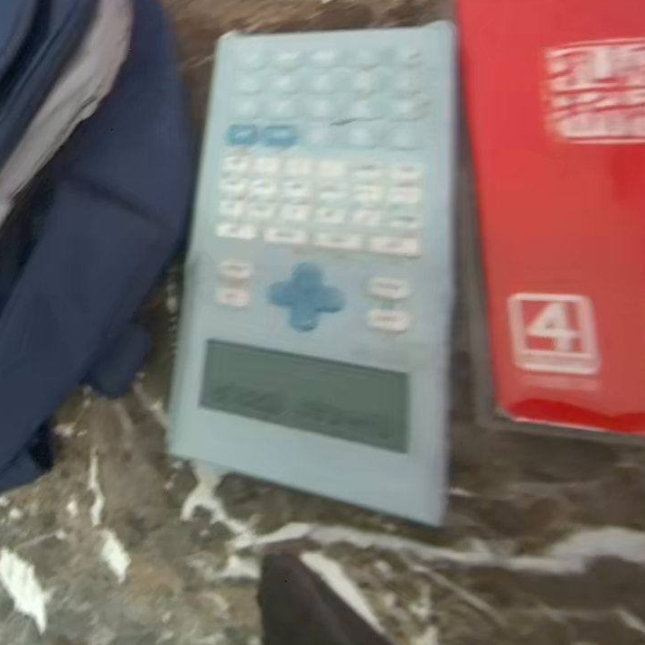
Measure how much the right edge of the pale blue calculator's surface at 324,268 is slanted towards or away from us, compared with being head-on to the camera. away by 3°
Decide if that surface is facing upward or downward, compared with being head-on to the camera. up
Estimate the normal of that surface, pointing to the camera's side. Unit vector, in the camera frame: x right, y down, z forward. (0.05, -0.21, -0.98)
